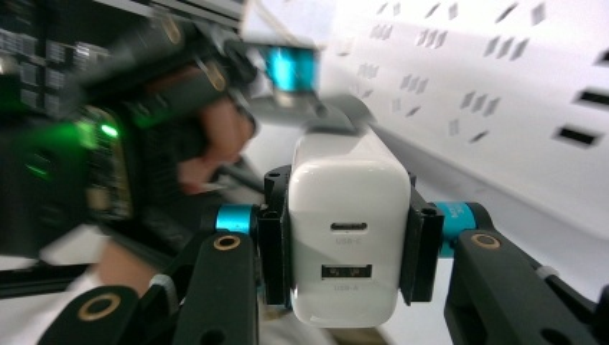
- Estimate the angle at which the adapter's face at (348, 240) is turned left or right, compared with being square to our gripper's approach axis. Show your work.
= Normal (right, down, forward): (-0.02, 0.31, -0.95)
Fingers: (-0.01, -0.31, 0.95)
Result: 2° left
